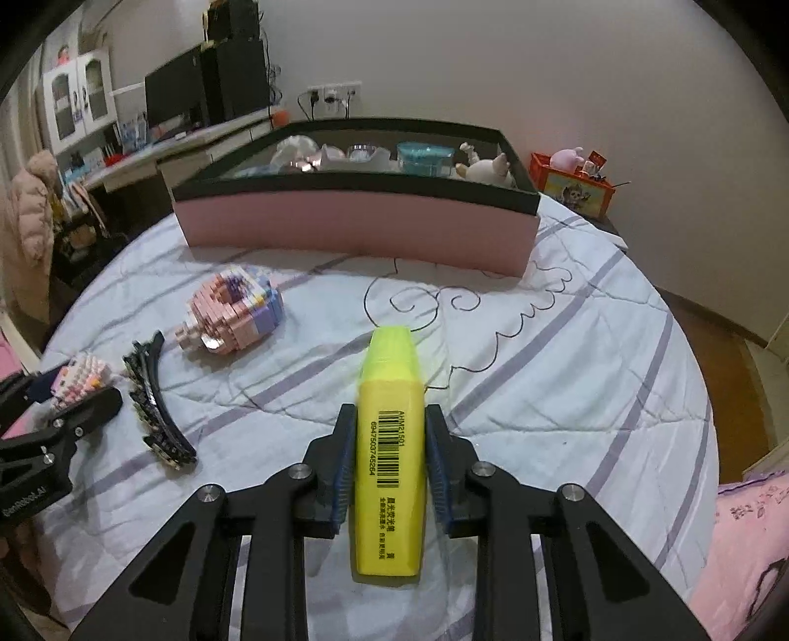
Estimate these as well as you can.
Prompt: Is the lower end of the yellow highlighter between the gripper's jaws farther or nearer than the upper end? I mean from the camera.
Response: Nearer

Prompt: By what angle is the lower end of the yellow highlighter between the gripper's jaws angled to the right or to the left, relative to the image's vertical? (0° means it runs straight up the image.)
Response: To the left by 1 degree

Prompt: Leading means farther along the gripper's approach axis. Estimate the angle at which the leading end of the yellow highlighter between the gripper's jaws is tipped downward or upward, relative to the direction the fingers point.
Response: Upward by 44 degrees

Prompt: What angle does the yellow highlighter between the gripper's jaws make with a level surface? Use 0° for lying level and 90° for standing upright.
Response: 9 degrees

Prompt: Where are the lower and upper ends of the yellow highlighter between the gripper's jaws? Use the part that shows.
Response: (388, 576) and (393, 326)

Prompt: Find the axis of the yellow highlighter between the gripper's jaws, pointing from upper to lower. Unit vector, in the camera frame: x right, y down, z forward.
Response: x=-0.01, y=0.82, z=-0.57

